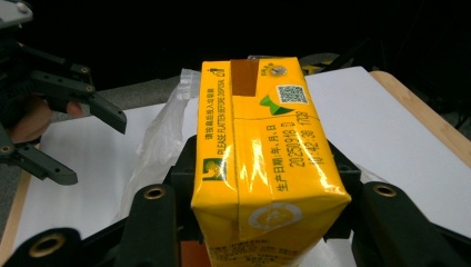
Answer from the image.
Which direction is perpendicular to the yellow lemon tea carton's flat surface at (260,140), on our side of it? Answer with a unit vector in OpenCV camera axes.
x=-0.06, y=-0.62, z=-0.78
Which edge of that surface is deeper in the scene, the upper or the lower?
The upper edge
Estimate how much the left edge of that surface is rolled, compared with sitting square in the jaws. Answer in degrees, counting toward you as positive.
-4
